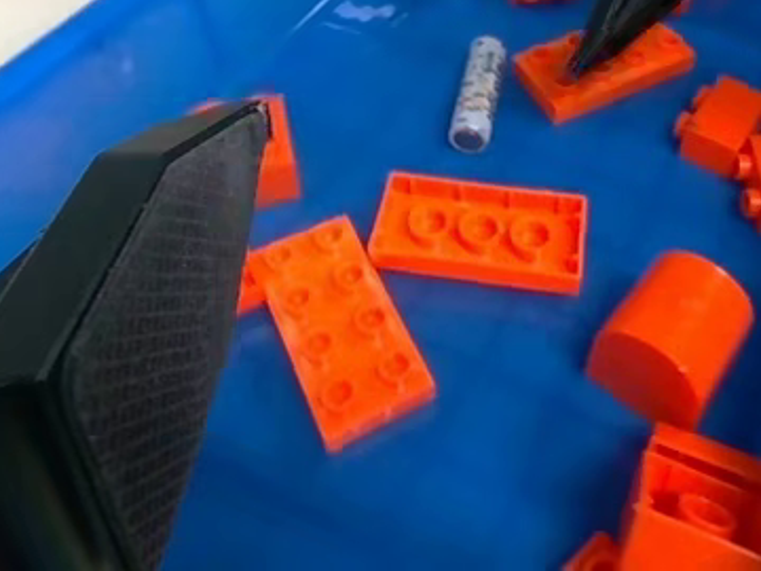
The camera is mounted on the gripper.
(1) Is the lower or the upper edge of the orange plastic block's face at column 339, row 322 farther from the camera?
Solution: Upper.
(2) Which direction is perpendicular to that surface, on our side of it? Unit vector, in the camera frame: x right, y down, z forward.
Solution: (-0.09, -0.48, -0.87)
